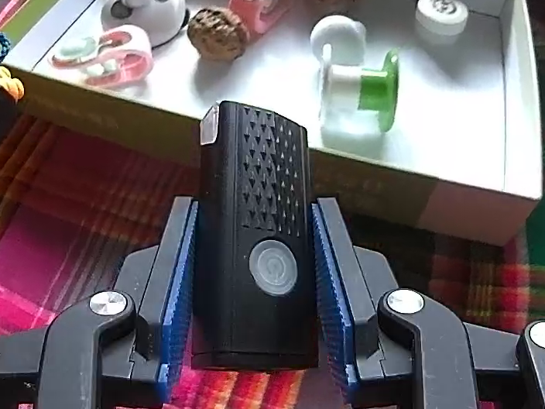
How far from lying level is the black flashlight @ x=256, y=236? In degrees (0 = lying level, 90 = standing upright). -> 10°
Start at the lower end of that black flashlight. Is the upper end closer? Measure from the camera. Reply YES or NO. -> NO
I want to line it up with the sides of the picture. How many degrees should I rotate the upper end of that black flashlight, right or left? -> Turn it 2° right
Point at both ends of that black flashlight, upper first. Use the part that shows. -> x=252, y=100 and x=260, y=371
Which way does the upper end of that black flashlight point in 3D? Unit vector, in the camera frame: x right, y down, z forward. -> [-0.04, -0.94, 0.34]
